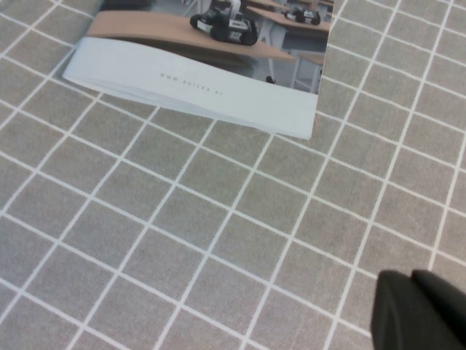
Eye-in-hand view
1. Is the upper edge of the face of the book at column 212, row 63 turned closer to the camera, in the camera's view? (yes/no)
No.
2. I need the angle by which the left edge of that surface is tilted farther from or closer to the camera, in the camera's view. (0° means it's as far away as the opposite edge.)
Closer to the camera by 8°.
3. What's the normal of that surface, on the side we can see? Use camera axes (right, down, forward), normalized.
[0.14, -0.46, -0.88]
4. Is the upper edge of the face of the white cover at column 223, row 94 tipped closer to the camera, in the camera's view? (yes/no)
No.
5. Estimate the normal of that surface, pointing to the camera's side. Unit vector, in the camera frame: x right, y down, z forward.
[0.14, -0.45, -0.88]
